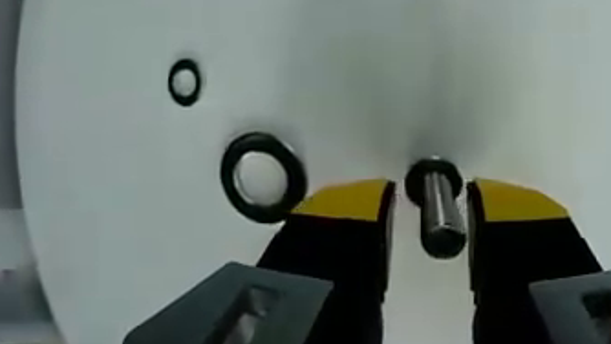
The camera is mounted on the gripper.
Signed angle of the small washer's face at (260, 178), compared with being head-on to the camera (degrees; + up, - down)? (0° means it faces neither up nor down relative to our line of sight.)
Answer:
-12
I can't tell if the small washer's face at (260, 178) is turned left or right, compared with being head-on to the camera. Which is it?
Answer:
left
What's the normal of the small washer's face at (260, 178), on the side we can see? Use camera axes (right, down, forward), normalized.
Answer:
x=-0.29, y=0.19, z=-0.94
